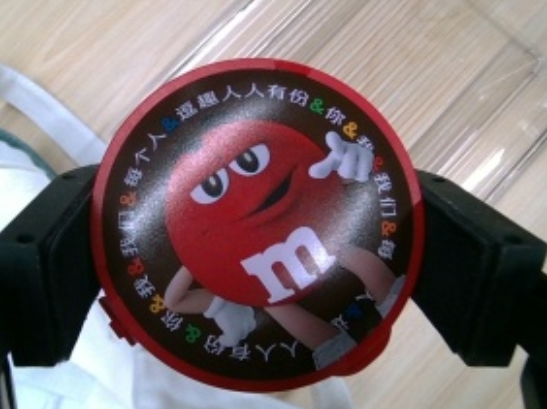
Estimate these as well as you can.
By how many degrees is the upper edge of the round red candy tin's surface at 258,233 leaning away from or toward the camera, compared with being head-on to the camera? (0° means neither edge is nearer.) Toward the camera by 4°.
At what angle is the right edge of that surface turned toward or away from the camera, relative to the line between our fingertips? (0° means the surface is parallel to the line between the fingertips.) 0°.
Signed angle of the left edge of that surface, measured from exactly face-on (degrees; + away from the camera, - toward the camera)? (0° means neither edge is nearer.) -5
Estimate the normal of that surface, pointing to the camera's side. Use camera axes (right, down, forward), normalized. x=0.12, y=0.00, z=-0.99
